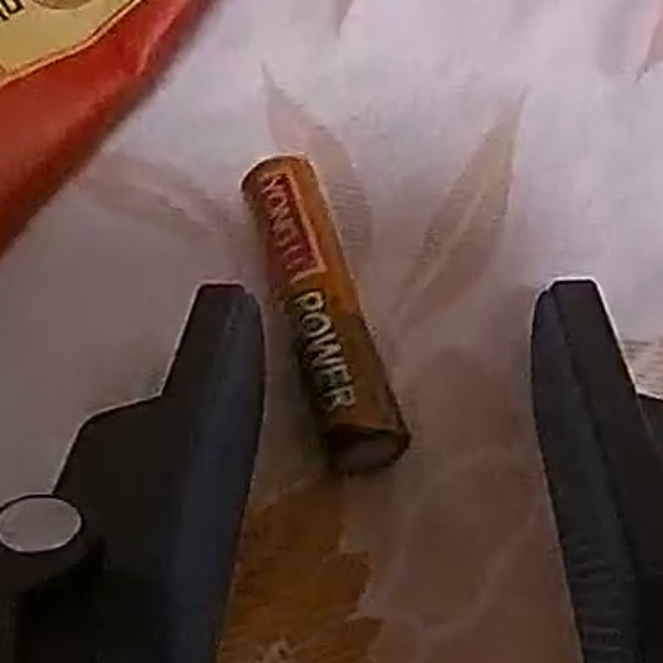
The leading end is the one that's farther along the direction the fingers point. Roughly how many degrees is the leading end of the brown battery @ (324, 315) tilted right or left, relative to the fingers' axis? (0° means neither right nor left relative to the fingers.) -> Left by 20°.
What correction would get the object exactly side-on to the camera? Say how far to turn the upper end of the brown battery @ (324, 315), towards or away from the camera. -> Turn it towards the camera by 29°.
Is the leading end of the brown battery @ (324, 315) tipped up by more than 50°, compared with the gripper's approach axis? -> No.
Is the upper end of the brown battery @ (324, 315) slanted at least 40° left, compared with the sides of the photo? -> No.
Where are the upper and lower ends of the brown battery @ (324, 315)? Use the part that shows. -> (272, 158) and (377, 470)
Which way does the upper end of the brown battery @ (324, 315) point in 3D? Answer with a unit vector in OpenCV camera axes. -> x=-0.28, y=-0.84, z=0.46
